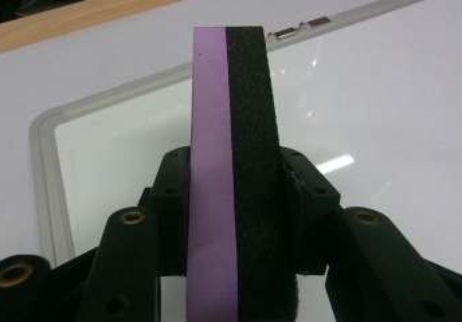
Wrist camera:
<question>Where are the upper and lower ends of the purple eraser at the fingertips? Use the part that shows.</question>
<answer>x=212, y=27 and x=212, y=321</answer>
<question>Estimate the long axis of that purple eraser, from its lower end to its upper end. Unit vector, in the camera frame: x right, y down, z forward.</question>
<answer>[-0.02, -0.92, 0.39]</answer>
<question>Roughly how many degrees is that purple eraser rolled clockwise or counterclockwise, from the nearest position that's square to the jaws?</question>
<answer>1° CW</answer>
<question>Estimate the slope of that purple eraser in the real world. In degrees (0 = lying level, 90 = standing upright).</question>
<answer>8°</answer>
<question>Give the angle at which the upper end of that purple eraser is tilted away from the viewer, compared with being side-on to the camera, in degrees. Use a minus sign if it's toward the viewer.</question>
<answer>27</answer>
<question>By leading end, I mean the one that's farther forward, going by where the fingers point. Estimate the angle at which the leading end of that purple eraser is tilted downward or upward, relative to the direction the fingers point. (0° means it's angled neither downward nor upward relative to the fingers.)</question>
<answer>48° up</answer>
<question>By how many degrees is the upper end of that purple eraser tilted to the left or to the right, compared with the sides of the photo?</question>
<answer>0°</answer>
